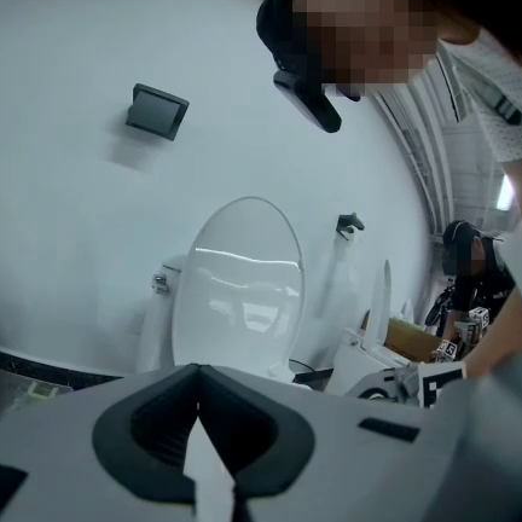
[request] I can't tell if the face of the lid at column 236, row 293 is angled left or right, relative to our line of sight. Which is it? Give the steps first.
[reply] Normal (right, down, forward): [0.66, -0.05, -0.75]
Result: Right.
